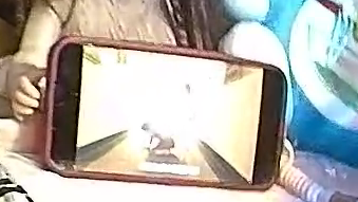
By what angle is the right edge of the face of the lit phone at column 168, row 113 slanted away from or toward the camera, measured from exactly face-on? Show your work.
Normal (right, down, forward): [0.43, 0.04, -0.90]
Result: away by 25 degrees

